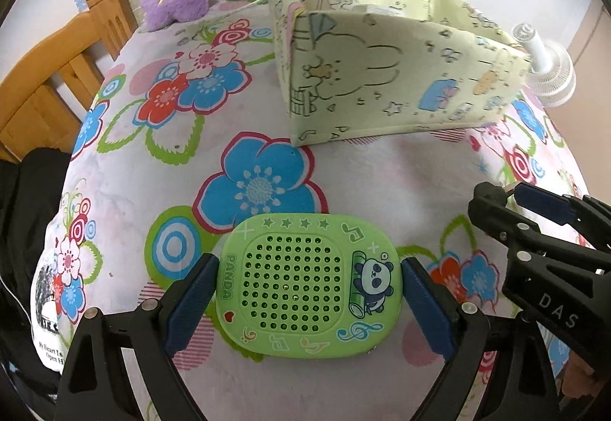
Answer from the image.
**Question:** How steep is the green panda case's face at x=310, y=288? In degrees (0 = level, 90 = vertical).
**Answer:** 5°.

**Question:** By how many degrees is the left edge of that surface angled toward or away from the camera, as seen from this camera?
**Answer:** 0°.

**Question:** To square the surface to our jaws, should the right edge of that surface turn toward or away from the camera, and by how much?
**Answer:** Turn it away from the camera by 1°.

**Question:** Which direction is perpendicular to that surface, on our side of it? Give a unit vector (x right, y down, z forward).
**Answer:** [-0.02, -0.41, -0.91]

